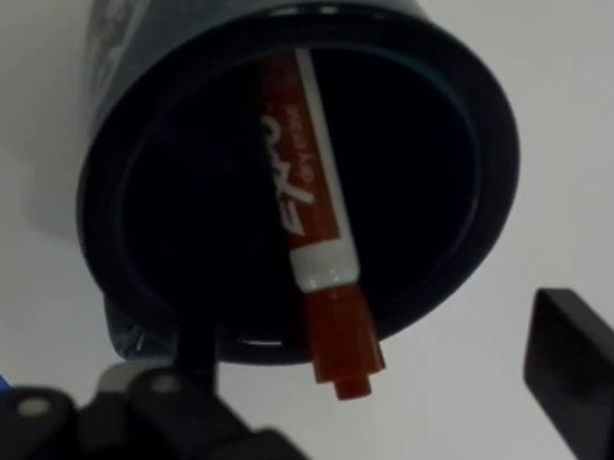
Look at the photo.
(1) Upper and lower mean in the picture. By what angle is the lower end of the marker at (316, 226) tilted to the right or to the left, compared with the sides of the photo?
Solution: 12° to the right
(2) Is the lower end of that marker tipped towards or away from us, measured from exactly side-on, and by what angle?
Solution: 3° towards us
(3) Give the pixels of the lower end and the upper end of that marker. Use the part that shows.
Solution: (352, 399) and (281, 54)
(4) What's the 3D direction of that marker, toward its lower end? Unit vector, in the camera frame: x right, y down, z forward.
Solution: [0.20, 0.98, -0.05]
